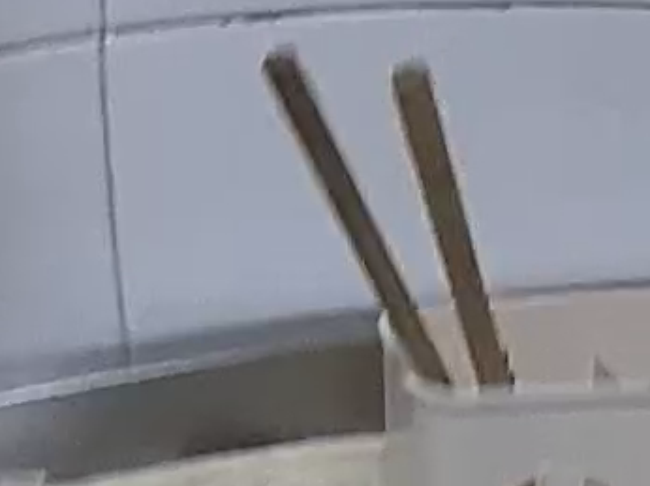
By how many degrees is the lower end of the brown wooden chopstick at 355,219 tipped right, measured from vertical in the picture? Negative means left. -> 26
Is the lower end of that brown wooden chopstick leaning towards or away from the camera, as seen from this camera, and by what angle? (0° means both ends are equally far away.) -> 30 degrees away from the camera
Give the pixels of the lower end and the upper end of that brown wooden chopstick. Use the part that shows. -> 439,388 and 272,51
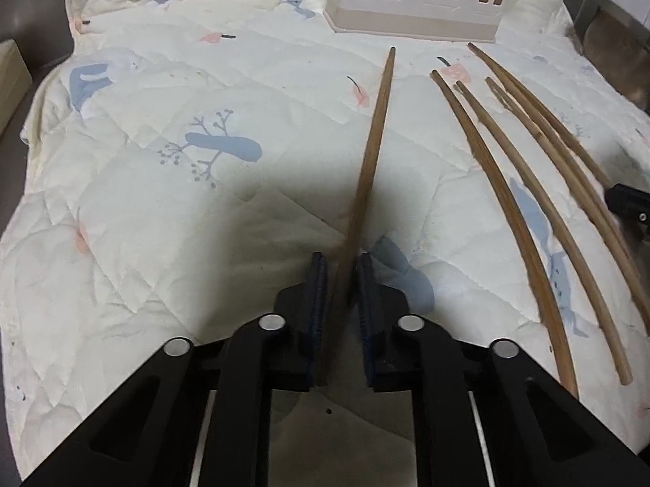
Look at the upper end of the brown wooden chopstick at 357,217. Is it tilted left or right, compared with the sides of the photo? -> right
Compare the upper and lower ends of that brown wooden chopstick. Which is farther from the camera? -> the upper end
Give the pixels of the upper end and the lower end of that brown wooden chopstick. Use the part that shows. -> 393,47 and 318,384
